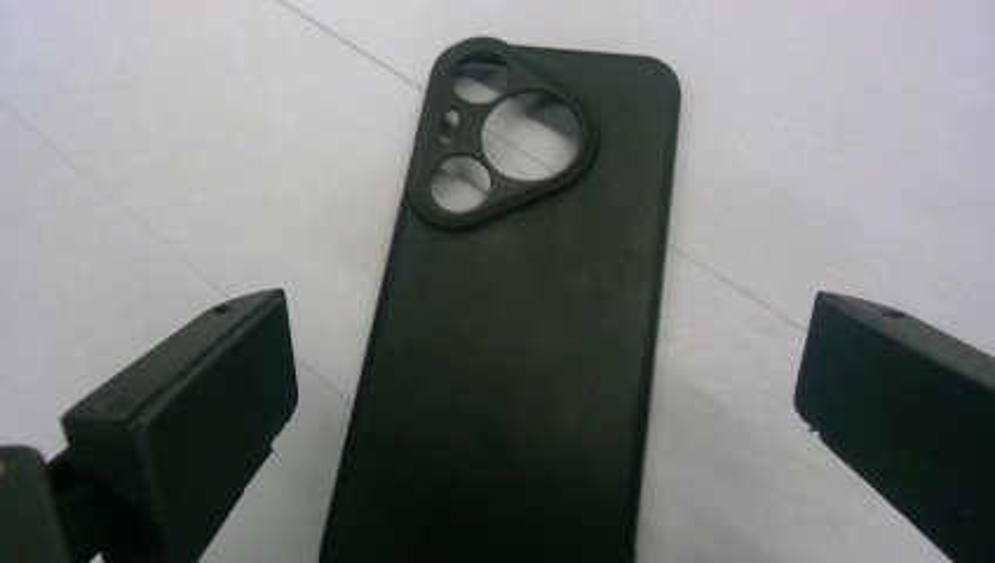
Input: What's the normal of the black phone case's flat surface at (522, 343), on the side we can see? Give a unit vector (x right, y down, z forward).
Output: (-0.09, -0.23, -0.97)
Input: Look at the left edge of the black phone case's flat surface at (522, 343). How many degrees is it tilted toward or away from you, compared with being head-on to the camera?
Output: 2 degrees away from me
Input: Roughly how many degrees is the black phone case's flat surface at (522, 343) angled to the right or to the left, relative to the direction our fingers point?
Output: 6 degrees to the left
